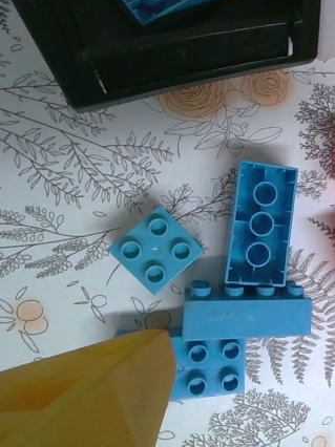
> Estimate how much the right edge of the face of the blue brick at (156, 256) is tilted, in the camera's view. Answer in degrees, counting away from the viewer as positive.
-2
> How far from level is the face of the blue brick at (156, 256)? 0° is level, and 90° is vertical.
1 degree
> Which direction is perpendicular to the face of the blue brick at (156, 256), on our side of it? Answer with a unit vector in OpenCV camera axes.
x=-0.02, y=0.02, z=-1.00
